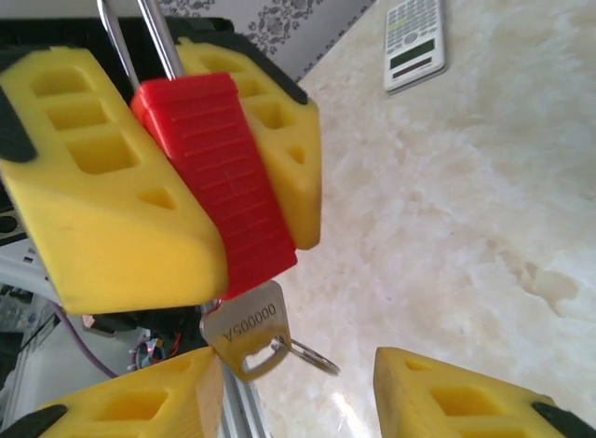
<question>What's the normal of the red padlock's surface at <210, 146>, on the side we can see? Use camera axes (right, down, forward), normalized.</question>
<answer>[0.47, -0.20, -0.86]</answer>
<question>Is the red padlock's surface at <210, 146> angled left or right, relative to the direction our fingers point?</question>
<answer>right</answer>
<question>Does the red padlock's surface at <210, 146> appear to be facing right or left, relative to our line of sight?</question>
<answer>right</answer>
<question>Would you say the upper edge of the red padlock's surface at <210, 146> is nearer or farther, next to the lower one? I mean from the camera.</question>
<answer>farther</answer>
